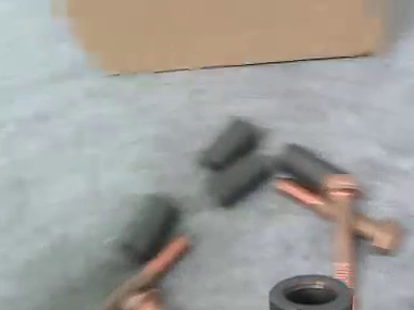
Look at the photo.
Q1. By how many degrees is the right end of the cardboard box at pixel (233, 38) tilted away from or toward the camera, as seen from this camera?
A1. toward by 4 degrees

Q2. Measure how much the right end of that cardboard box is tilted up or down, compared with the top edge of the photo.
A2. up by 2 degrees

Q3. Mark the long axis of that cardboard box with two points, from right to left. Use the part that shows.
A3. (381, 34) and (69, 44)

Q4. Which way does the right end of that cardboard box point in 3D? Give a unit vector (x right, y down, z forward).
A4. x=0.99, y=-0.08, z=-0.13

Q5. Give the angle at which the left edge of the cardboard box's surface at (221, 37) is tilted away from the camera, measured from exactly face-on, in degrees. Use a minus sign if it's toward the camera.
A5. 1

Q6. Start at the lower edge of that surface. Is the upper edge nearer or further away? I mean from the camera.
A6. nearer

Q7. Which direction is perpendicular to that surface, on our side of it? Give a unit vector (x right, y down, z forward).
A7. x=-0.02, y=0.79, z=-0.62

